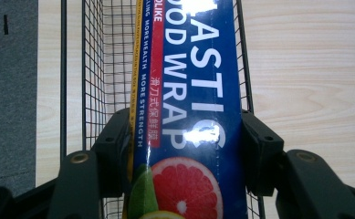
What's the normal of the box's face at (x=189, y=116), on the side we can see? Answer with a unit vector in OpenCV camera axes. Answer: (0.18, -0.24, -0.95)
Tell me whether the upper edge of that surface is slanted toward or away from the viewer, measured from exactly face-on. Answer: Away
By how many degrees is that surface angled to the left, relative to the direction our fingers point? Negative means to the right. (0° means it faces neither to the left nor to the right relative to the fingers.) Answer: -7
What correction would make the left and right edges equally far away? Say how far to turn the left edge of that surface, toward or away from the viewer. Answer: Turn it 14° away from the viewer
